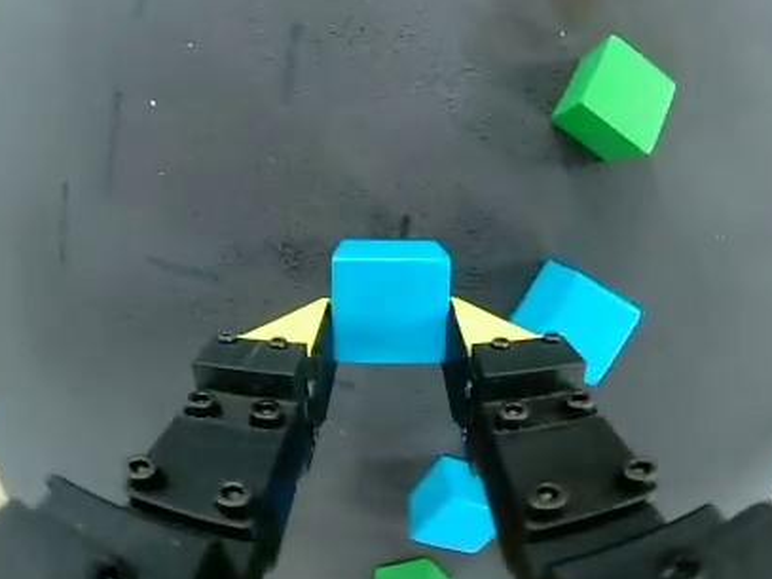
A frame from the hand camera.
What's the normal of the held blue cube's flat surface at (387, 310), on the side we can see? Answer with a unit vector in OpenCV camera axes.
[-0.01, 0.33, -0.95]
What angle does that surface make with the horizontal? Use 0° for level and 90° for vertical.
6 deg.
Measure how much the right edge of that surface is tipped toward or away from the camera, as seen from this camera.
0 deg.
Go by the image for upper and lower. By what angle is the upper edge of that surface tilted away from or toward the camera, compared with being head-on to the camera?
Toward by 22 deg.
